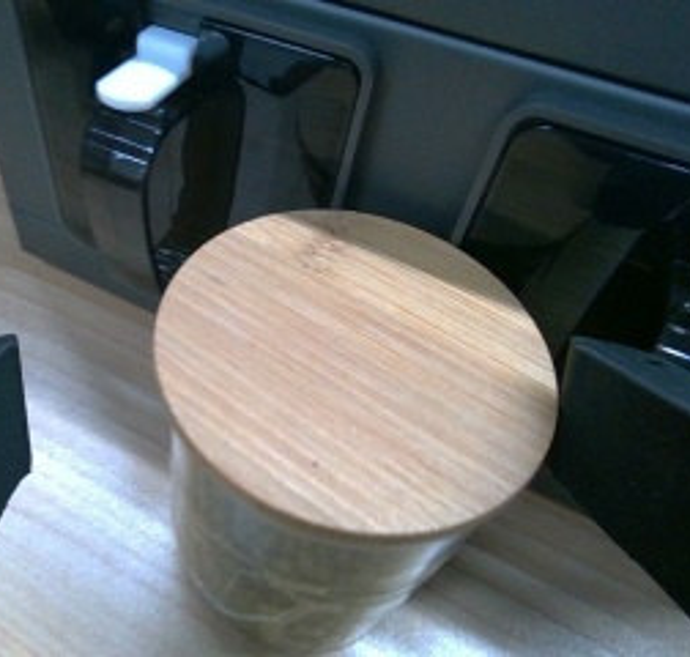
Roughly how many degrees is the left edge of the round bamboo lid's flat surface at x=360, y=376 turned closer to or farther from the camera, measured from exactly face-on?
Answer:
Closer to the camera by 14°.
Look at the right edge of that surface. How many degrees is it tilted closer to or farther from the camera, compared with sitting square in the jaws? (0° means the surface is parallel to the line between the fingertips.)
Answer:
Farther from the camera by 1°.
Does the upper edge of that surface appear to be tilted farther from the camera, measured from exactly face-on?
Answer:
Yes.
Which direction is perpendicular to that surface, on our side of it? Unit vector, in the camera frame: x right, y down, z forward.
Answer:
x=0.17, y=-0.62, z=-0.77
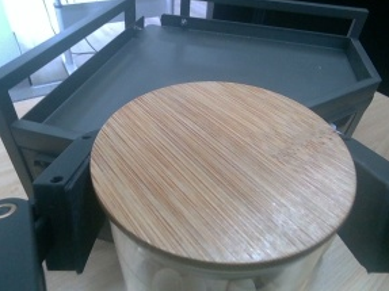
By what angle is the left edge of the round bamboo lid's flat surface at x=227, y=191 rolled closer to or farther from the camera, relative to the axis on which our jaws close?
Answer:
Closer to the camera by 1°.
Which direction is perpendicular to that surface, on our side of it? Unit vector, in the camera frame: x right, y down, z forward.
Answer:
x=0.03, y=-0.73, z=-0.68
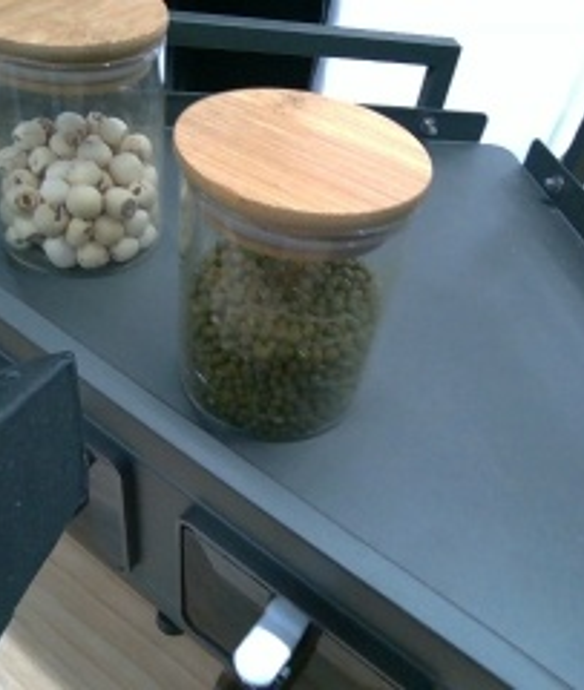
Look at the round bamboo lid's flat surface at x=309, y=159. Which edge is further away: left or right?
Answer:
The right edge.
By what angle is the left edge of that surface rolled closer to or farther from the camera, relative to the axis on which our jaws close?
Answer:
Closer to the camera by 8°.
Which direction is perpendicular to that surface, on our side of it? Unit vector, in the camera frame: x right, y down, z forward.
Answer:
x=0.13, y=-0.71, z=-0.69
